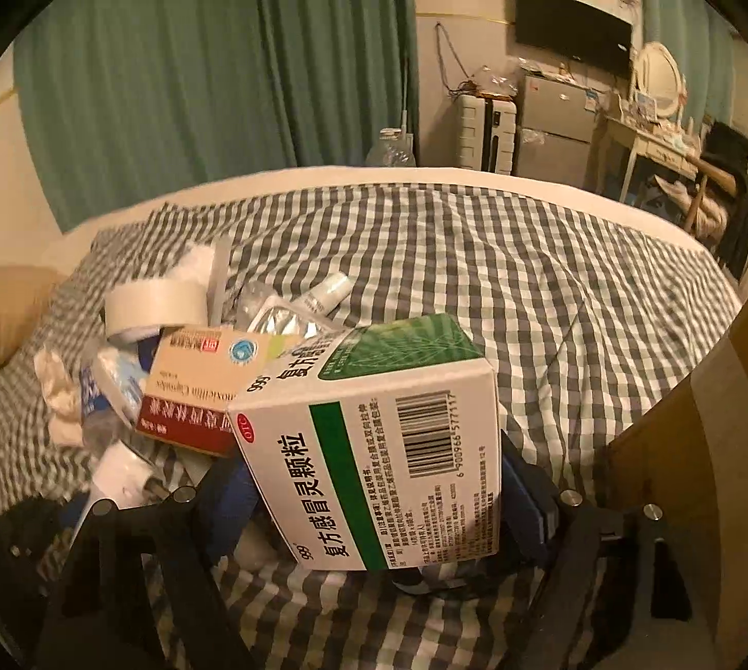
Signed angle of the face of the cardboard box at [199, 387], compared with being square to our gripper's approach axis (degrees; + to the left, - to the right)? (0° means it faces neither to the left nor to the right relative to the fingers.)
-1

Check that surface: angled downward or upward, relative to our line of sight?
up

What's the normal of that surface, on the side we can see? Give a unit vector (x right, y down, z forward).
x=0.01, y=-0.47, z=-0.88

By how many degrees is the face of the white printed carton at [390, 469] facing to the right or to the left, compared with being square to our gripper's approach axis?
left by 3 degrees

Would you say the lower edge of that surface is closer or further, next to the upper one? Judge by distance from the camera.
further

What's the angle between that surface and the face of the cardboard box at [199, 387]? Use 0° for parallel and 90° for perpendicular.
41 degrees

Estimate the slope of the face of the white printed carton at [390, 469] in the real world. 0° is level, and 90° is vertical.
52 degrees

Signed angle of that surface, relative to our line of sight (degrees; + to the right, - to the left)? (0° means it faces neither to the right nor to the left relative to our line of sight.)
-1

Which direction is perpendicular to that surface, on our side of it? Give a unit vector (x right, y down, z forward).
x=-0.06, y=0.22, z=-0.97

